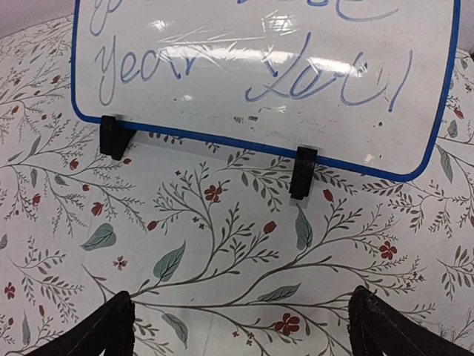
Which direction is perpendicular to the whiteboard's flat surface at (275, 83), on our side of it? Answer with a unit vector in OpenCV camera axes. [-0.22, 0.38, -0.90]
